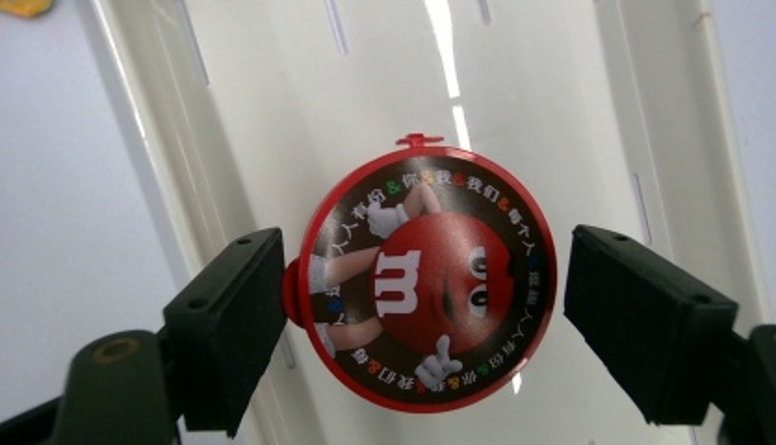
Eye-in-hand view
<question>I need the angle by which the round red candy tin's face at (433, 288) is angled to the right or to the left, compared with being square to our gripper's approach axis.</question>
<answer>5° right</answer>
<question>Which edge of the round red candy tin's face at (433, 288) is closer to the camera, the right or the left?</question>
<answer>left</answer>
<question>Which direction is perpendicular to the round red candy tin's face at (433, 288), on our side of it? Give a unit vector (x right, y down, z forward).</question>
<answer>[0.08, 0.02, -1.00]</answer>
